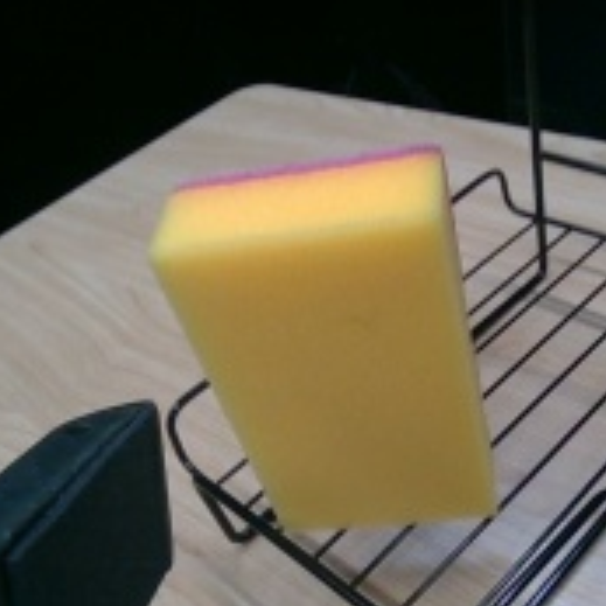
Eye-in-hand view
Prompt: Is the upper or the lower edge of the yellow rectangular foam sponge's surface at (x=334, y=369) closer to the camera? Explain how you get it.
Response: Normal (right, down, forward): x=-0.17, y=0.60, z=-0.78
Result: Upper

